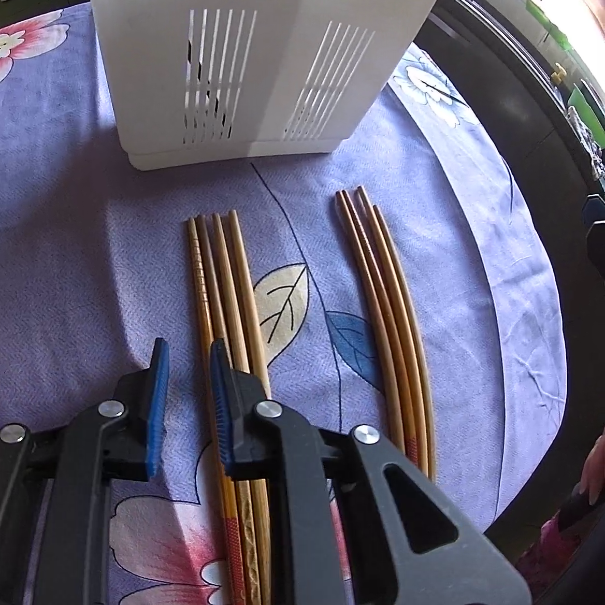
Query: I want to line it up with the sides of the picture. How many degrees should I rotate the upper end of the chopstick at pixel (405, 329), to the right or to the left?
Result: turn it 12 degrees right
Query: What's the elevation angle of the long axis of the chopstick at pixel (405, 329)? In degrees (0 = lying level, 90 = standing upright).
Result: 2 degrees
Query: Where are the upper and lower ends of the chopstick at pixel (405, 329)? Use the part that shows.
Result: (358, 186) and (421, 478)
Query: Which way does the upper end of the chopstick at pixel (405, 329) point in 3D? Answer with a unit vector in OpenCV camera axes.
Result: [-0.23, -0.96, 0.18]
